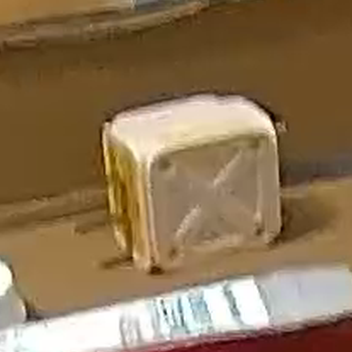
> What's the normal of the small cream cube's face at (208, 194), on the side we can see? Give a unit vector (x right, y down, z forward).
[0.38, 0.31, -0.87]
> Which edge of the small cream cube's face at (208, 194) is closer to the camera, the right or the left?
left
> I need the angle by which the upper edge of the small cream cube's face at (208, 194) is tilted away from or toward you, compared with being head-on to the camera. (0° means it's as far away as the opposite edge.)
21° toward
